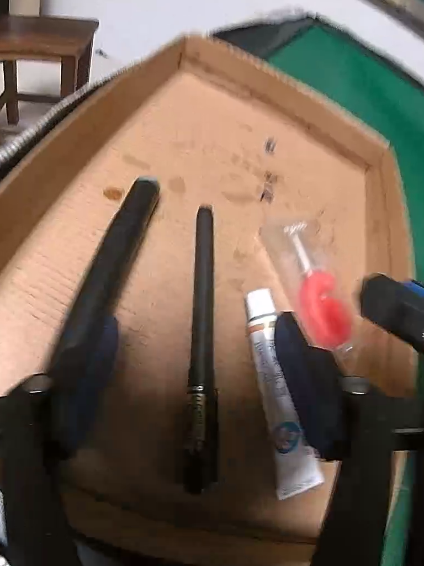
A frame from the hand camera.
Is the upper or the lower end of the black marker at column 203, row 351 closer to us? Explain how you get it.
Ends: lower column 201, row 493; upper column 204, row 206
Axis, upper to lower (right, down, forward): x=0.01, y=0.90, z=-0.43
Result: lower
